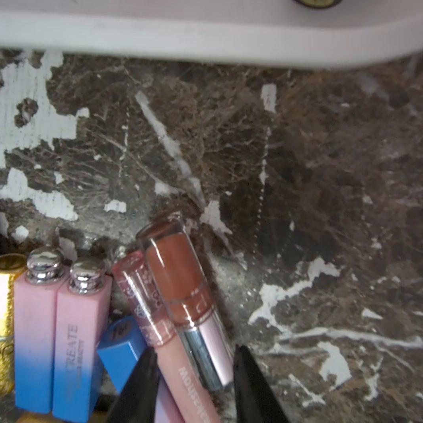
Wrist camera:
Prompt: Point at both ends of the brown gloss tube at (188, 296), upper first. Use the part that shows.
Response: (158, 221) and (223, 387)

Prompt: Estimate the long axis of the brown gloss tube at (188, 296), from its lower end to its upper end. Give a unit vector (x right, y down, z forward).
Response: x=-0.35, y=-0.91, z=-0.21

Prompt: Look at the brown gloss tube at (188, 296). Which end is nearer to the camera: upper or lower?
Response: the upper end

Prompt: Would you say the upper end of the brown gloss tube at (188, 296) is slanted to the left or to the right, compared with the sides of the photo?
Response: to the left

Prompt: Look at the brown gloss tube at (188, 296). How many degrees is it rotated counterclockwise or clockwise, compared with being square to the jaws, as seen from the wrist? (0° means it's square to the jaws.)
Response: 23° counterclockwise

